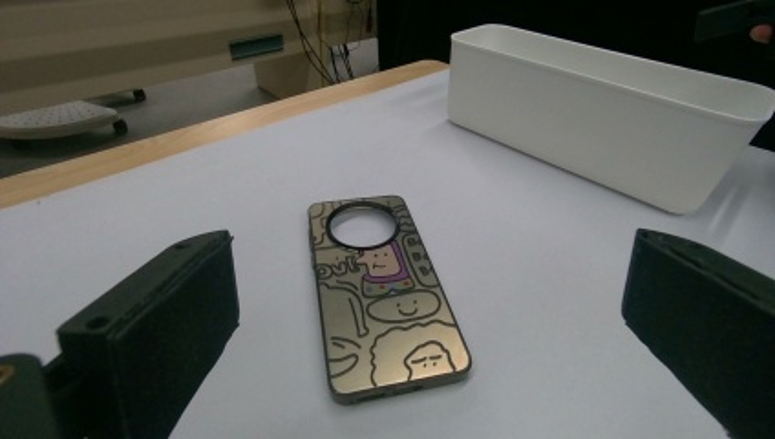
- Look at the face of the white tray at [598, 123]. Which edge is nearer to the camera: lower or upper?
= upper
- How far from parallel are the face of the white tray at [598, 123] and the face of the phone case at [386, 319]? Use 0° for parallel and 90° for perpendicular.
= 87 deg
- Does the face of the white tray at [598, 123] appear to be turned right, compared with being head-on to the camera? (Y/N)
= N
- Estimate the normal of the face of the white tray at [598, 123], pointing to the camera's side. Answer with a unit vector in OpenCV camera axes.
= x=-0.69, y=0.49, z=-0.54
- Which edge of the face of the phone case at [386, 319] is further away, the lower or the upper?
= upper
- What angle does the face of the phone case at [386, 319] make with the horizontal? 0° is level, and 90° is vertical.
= 0 deg
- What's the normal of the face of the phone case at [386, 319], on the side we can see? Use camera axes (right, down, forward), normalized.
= x=0.03, y=-0.77, z=-0.63
